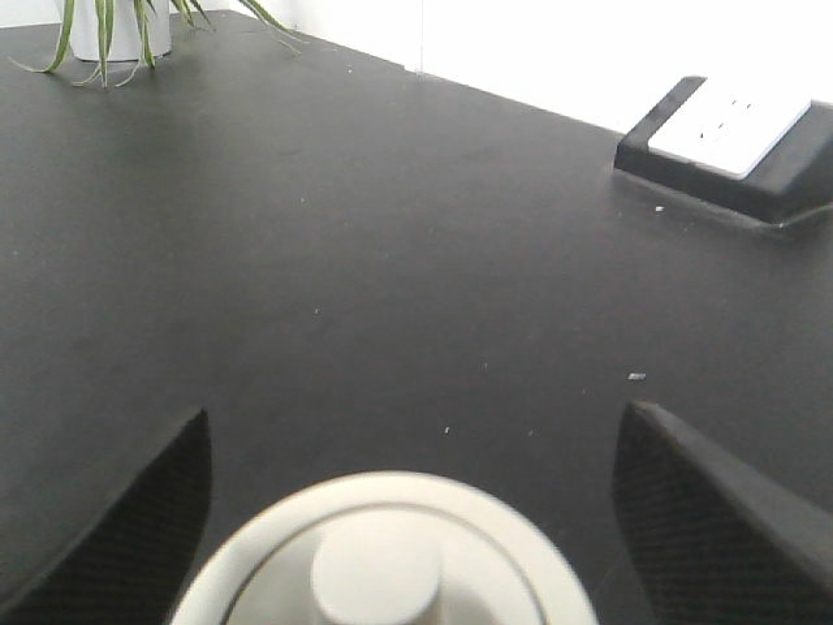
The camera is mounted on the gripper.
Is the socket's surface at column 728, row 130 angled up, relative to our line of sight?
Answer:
Yes.
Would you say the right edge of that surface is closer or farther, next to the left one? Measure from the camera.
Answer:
Closer.
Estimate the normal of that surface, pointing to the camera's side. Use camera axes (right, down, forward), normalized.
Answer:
(-0.44, -0.55, -0.71)
